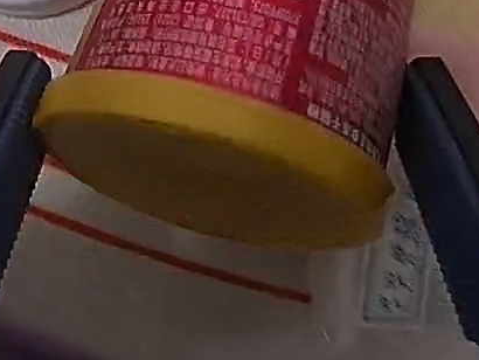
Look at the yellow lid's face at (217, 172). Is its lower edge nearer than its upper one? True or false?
false
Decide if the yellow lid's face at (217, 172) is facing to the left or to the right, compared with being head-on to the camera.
to the left
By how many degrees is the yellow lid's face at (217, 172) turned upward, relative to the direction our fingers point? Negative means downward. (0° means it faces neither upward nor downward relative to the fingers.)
-32
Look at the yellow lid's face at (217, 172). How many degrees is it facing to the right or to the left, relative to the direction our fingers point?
to the left by 18 degrees
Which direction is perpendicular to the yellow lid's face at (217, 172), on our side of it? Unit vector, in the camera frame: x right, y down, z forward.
x=-0.25, y=0.91, z=-0.33
